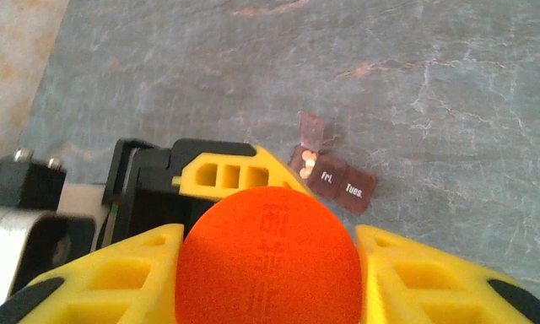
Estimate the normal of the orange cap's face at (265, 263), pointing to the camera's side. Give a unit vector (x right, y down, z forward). (0.06, -0.28, -0.96)
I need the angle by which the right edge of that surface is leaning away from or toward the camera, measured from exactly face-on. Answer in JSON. {"direction": "away", "degrees": 3}
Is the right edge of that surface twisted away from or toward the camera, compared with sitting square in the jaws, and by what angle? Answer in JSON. {"direction": "away", "degrees": 4}
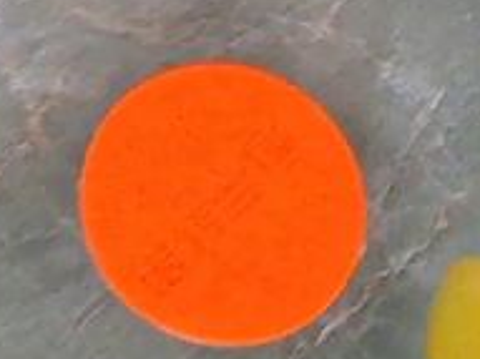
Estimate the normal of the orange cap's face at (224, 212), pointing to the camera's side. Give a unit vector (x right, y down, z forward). (-0.01, 0.09, -1.00)
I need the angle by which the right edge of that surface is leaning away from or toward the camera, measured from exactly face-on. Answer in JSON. {"direction": "toward", "degrees": 1}
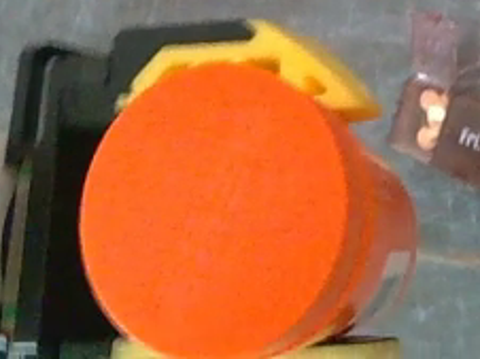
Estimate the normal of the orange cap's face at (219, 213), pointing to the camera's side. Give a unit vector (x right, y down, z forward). (-0.18, -0.12, -0.98)
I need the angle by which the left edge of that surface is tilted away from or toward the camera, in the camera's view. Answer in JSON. {"direction": "away", "degrees": 12}
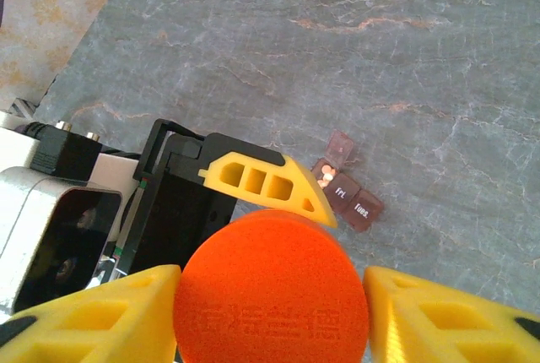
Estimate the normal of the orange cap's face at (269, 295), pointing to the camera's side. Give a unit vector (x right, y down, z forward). (-0.08, -0.07, -0.99)
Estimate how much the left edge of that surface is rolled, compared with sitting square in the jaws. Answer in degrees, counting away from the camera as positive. 4
